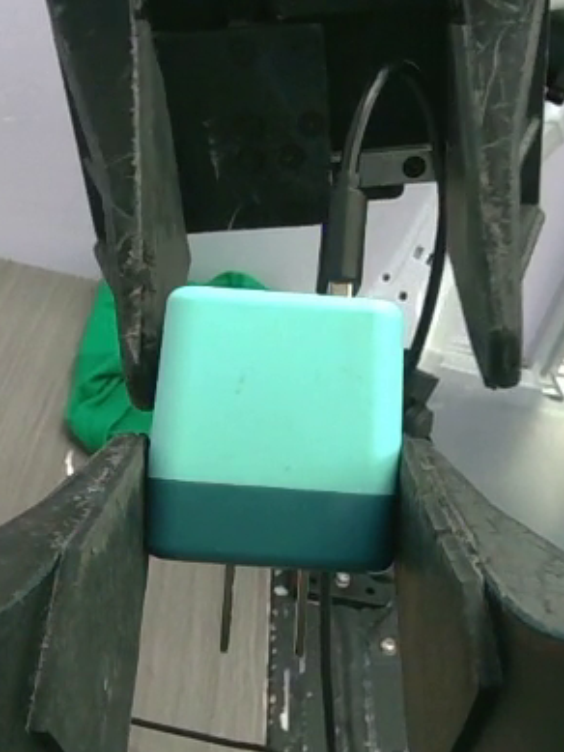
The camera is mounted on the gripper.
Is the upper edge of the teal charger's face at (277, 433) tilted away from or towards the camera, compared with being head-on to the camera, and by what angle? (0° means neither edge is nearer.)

Away by 1°.

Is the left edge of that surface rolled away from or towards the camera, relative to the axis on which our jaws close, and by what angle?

0°.

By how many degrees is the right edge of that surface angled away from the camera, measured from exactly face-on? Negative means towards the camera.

-1

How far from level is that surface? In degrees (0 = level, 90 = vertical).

54°.

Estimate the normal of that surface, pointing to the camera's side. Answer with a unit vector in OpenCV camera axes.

x=0.00, y=-0.09, z=-1.00

